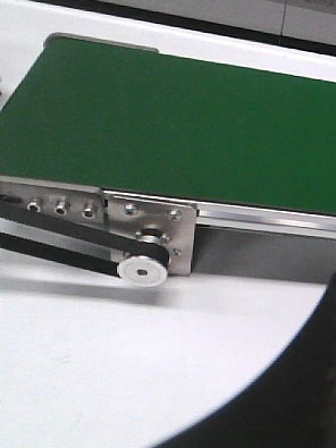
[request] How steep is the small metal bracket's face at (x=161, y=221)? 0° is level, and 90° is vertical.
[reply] 88 degrees
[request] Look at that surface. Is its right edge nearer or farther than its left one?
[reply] nearer
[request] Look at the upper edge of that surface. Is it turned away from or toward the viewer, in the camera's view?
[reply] toward the viewer
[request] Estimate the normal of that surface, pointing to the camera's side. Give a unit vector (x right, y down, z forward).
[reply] x=-0.14, y=0.72, z=-0.68
